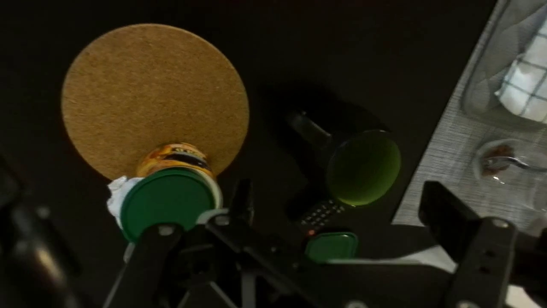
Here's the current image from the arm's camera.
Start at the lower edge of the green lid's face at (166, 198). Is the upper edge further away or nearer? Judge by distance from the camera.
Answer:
Nearer.
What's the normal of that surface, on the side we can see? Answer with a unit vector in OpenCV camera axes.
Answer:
(0.34, 0.37, -0.86)
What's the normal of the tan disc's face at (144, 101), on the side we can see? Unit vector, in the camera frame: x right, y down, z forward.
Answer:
(0.30, 0.41, -0.86)
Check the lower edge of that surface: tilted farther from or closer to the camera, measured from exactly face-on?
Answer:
Farther from the camera.
